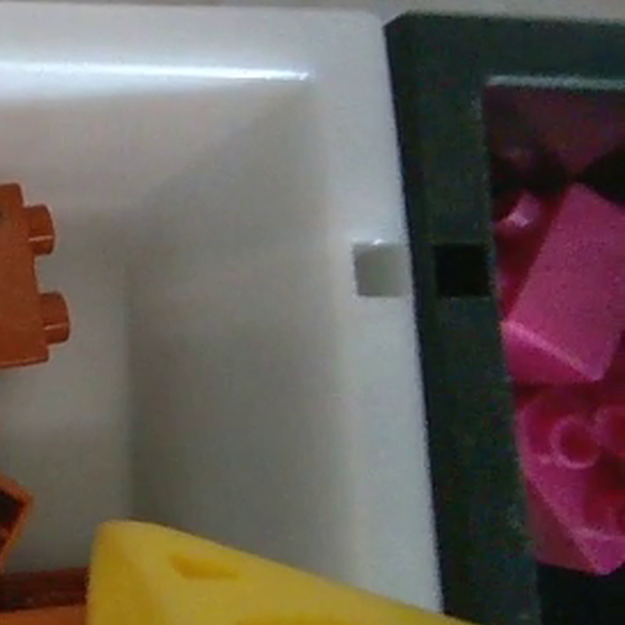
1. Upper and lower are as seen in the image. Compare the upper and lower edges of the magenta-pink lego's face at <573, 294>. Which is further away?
upper
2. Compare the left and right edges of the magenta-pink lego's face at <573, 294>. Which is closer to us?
left
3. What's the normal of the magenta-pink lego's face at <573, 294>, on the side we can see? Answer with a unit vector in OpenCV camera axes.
x=0.46, y=-0.10, z=-0.88
